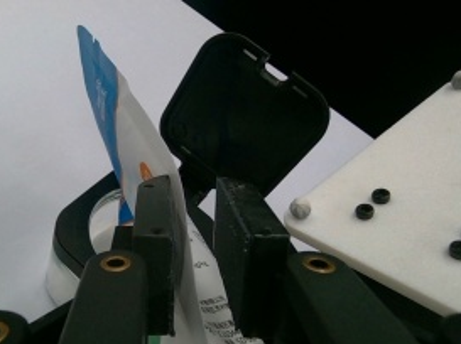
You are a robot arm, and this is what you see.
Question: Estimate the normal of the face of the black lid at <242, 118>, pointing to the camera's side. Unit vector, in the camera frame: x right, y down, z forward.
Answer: [-0.32, 0.34, -0.88]

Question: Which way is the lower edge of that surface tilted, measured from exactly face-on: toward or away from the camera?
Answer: away

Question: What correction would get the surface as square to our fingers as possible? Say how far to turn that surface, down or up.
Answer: turn it 10° up

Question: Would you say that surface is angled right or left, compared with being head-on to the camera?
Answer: left

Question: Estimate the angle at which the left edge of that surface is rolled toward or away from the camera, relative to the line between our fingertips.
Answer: 29° away

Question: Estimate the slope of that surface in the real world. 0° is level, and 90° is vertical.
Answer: 76°

